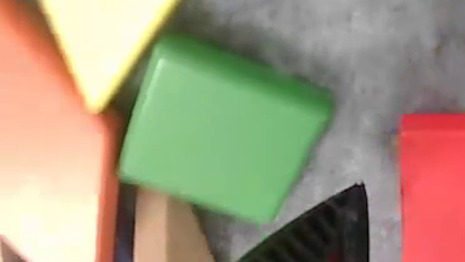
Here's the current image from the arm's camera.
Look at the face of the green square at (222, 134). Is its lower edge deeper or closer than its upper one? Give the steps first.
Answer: Normal (right, down, forward): [-0.22, 0.56, -0.80]
Result: deeper
